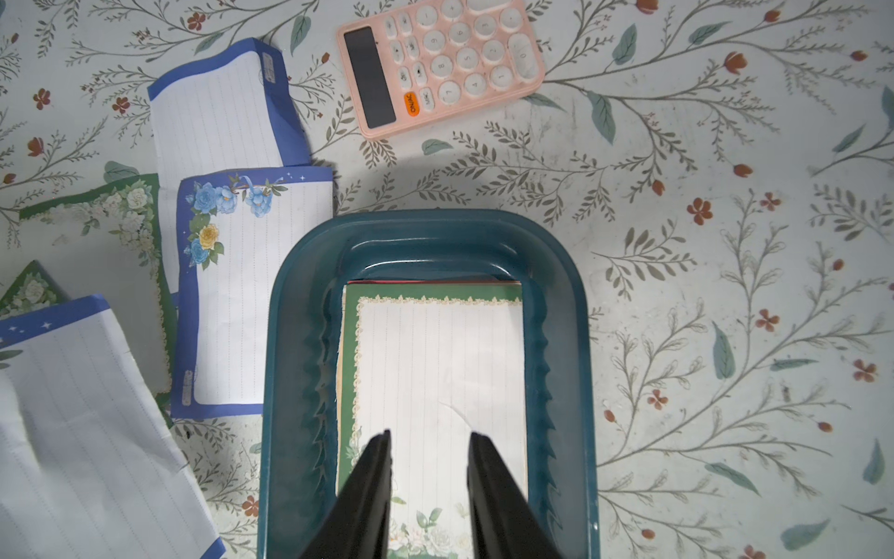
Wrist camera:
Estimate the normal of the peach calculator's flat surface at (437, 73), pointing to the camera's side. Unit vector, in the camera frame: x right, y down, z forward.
(0.01, -0.08, -1.00)

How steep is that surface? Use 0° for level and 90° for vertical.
2 degrees

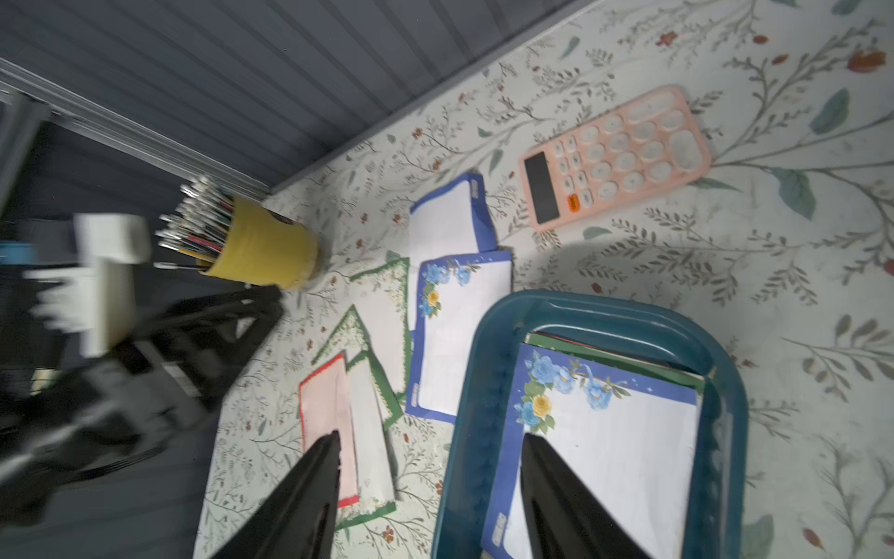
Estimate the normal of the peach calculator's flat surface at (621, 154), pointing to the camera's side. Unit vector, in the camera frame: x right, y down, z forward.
(-0.53, -0.25, -0.81)

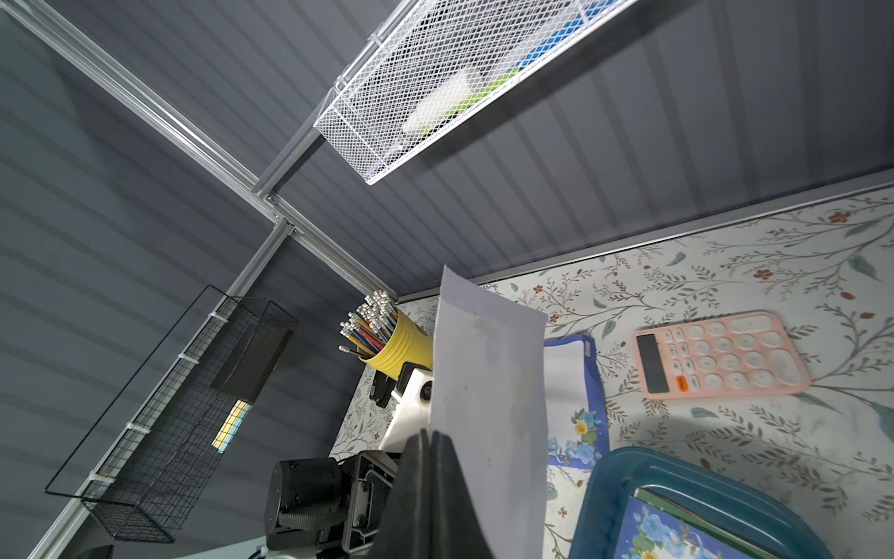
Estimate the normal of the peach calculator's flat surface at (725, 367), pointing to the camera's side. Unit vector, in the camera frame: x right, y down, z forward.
(-0.59, -0.57, -0.57)

